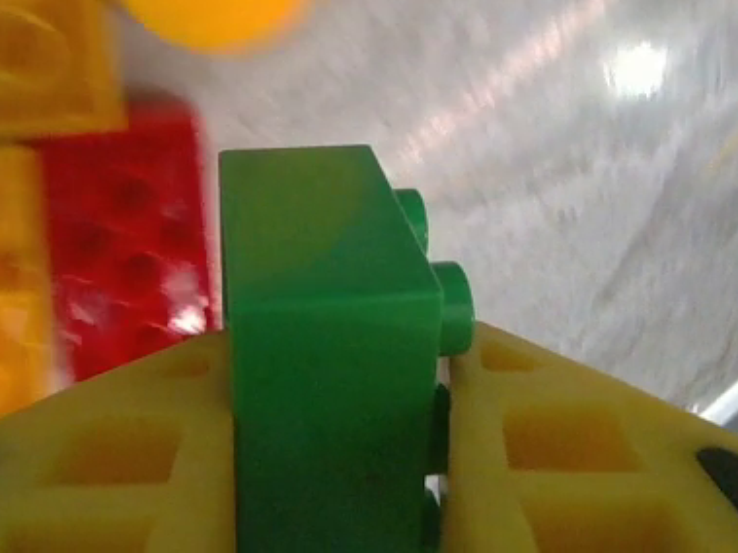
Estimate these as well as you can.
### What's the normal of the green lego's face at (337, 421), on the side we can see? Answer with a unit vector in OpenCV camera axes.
(0.17, 0.52, -0.83)

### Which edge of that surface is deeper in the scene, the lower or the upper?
The lower edge

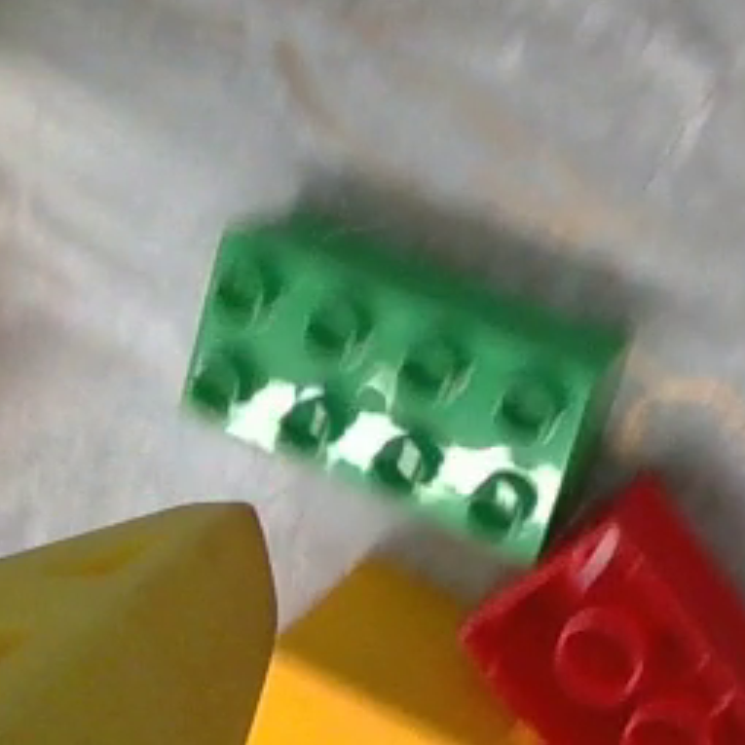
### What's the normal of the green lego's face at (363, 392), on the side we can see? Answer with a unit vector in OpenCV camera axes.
(-0.46, 0.22, -0.86)

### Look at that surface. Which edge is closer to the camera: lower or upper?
The upper edge

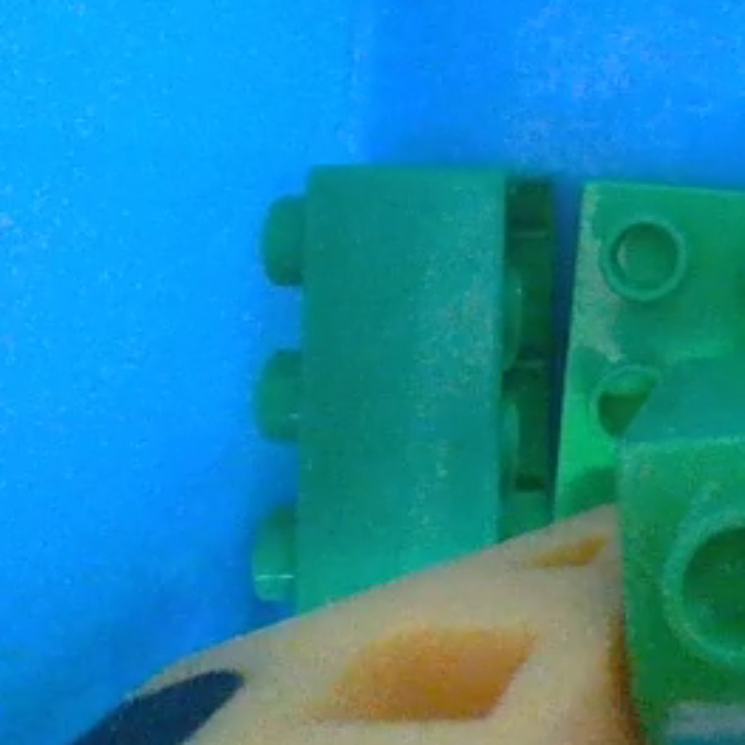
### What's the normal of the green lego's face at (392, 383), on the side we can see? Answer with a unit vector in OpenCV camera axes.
(-0.29, 0.14, -0.95)

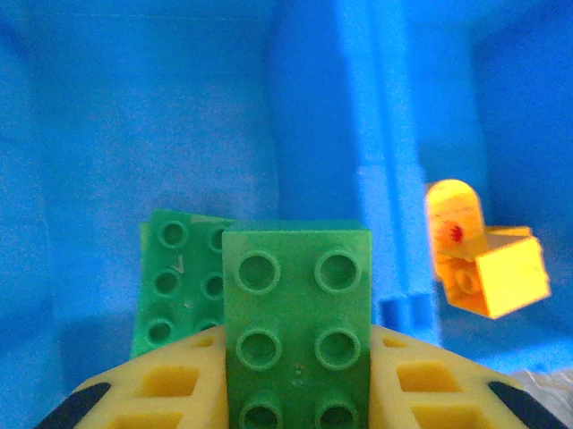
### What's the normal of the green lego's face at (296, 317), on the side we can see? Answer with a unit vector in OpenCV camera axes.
(0.00, 0.05, -1.00)

